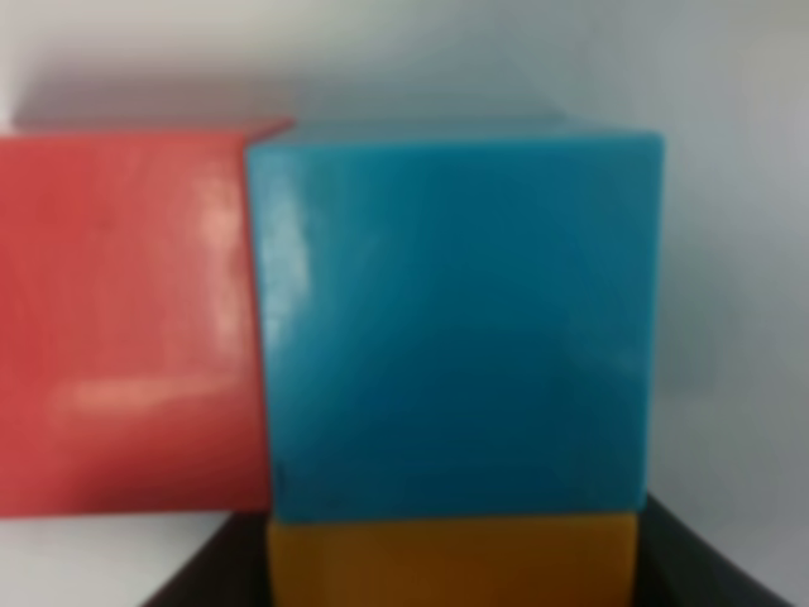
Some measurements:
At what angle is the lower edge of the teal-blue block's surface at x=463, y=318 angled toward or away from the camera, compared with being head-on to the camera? away by 17 degrees
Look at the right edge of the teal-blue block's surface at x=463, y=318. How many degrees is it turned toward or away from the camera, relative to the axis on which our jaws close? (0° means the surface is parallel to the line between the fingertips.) 0 degrees
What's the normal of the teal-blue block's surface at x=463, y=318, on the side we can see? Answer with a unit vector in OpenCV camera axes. (0.01, 0.27, -0.96)
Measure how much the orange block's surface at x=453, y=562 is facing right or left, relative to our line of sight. right by 4 degrees
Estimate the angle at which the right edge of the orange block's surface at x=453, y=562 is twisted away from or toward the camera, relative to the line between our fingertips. 0 degrees
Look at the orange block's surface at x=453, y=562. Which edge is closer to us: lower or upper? upper
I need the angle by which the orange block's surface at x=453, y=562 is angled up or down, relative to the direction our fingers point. up by 6 degrees
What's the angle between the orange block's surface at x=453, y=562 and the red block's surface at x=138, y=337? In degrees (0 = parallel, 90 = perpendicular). 2 degrees
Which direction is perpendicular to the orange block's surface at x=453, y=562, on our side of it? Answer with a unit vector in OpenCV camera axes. (0.01, 0.28, -0.96)
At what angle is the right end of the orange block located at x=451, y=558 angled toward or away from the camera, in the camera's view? away by 3 degrees
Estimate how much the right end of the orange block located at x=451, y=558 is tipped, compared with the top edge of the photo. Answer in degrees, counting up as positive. 2
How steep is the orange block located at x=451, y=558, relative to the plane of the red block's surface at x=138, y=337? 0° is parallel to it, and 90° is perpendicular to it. 1 degree
